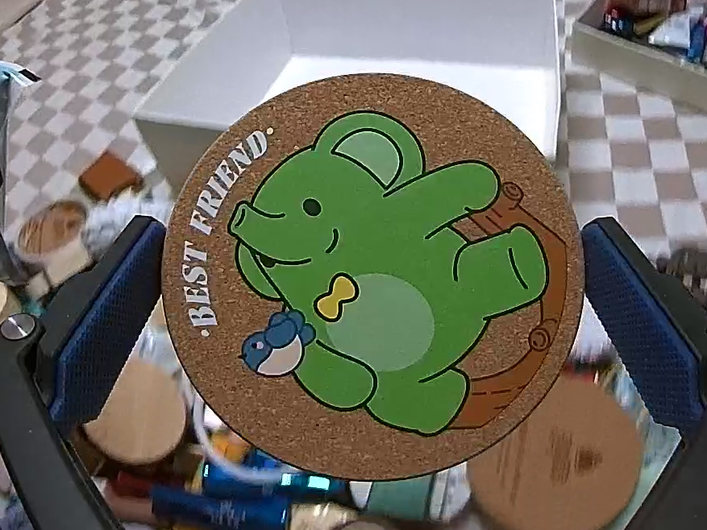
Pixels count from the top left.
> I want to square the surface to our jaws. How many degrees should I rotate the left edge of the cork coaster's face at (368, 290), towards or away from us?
0 degrees.
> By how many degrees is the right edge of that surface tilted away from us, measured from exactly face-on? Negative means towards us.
-1
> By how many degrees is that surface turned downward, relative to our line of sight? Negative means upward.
-2
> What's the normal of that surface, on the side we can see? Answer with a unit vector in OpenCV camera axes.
[-0.05, -0.09, -0.99]
